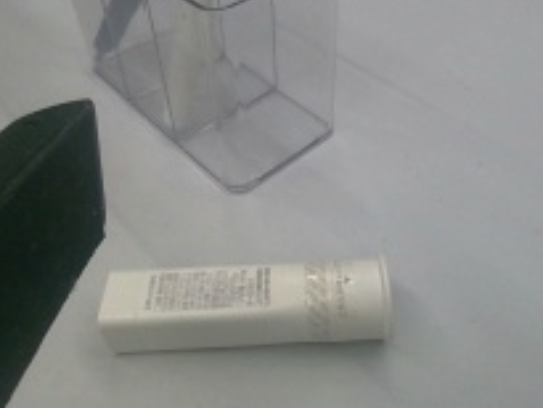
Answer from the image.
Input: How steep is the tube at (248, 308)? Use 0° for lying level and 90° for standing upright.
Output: 4°
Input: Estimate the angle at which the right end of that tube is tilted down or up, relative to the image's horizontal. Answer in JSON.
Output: {"direction": "up", "degrees": 4}
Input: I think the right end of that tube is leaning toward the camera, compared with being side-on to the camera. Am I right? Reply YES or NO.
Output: YES
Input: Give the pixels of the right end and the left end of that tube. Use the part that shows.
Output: (390, 298) and (99, 317)
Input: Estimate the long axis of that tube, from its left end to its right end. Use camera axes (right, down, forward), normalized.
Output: [0.99, -0.07, -0.09]
